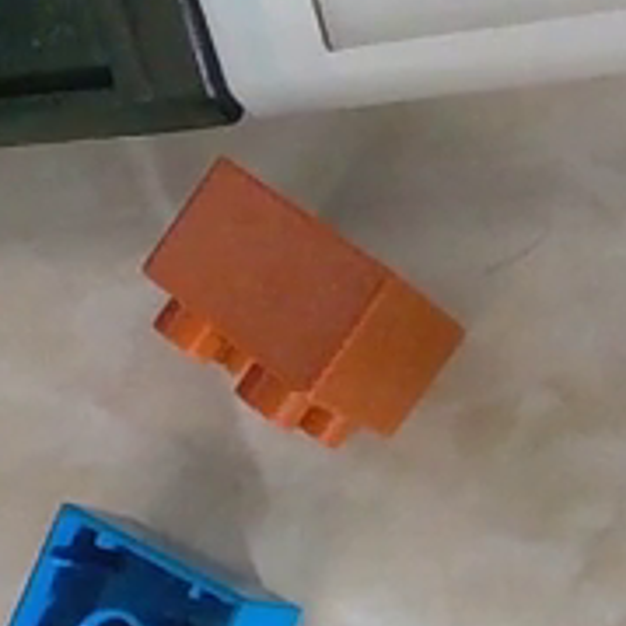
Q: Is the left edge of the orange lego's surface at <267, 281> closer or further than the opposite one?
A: Further
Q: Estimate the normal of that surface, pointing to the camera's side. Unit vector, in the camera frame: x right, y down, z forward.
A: [-0.37, -0.21, -0.90]
